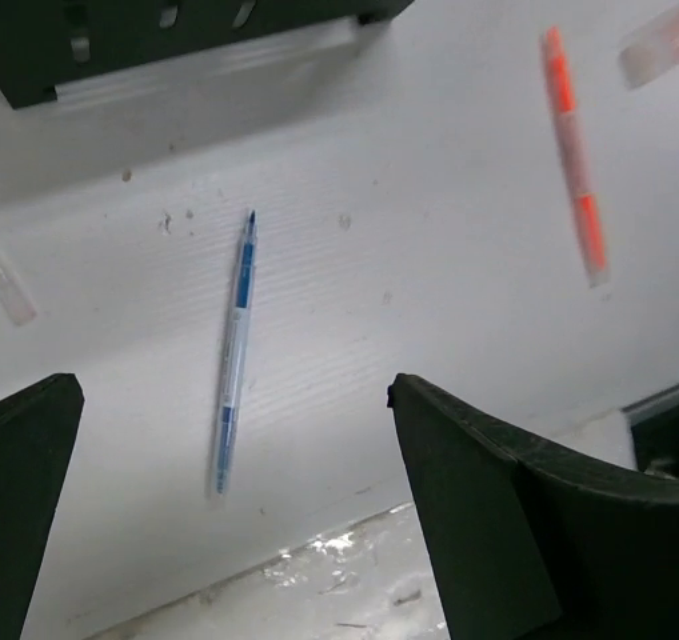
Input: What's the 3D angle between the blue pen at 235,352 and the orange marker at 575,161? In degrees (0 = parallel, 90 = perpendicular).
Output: 27°
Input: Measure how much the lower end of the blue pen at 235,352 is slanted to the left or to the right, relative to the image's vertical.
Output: To the left by 7°
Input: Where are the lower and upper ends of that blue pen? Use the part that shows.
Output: 217,495 and 253,212
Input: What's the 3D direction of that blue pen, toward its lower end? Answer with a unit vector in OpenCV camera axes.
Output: (-0.14, 0.99, 0.06)
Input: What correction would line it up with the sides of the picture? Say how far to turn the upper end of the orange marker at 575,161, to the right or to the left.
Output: Turn it to the right by 12°
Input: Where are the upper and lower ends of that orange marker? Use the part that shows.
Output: 548,30 and 600,284
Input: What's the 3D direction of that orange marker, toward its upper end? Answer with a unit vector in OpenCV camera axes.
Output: (-0.29, -0.93, -0.24)
